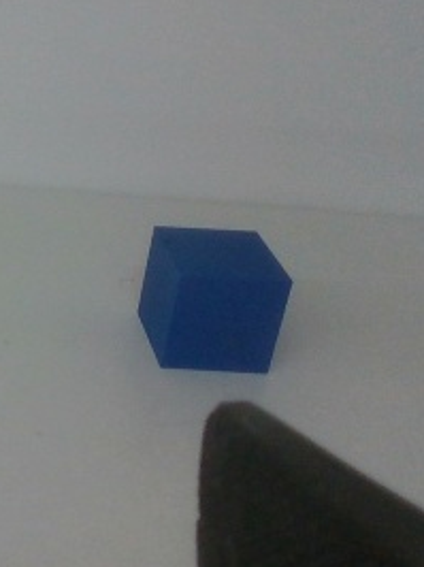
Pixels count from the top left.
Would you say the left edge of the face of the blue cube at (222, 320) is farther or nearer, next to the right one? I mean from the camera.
nearer

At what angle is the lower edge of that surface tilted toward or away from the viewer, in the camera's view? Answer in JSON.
{"direction": "away", "degrees": 36}

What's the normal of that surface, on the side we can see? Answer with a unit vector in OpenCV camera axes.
(0.20, 0.55, -0.81)

